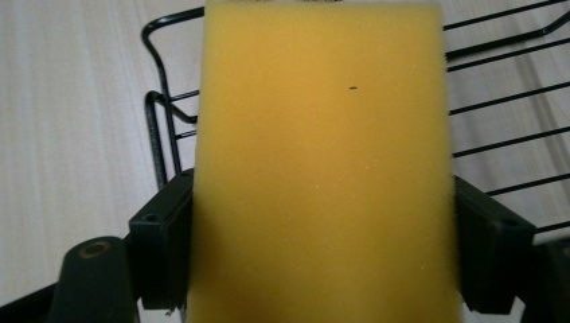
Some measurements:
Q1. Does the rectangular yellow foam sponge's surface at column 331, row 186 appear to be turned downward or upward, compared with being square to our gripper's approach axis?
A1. upward

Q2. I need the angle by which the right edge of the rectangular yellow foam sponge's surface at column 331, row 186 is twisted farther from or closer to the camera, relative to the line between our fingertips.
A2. 0°

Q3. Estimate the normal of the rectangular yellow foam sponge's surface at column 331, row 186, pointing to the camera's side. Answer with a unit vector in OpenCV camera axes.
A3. (0.01, -0.13, -0.99)

